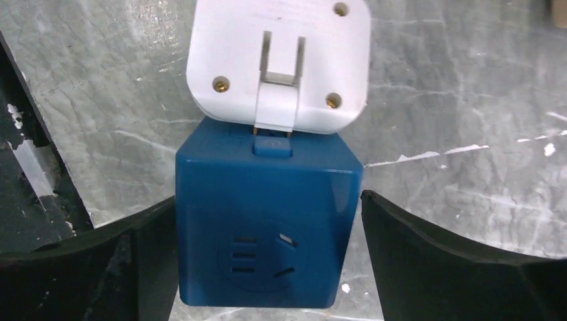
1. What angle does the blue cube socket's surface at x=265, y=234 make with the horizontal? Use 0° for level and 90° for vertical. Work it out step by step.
Normal (right, down, forward): [0.04, 0.34, -0.94]
Up: [0.06, 0.37, -0.93]
Result: 2°.
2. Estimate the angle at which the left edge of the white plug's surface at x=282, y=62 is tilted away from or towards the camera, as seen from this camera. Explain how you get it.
Normal (right, down, forward): [0.10, -0.08, -0.99]
Result: Towards by 6°.
